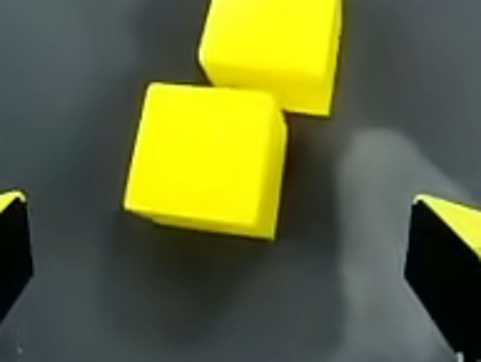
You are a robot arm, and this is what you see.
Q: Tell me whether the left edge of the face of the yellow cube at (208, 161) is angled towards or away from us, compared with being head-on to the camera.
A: away from us
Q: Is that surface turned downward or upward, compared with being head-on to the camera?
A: upward
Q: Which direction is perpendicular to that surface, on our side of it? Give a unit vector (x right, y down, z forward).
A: [-0.15, -0.12, -0.98]
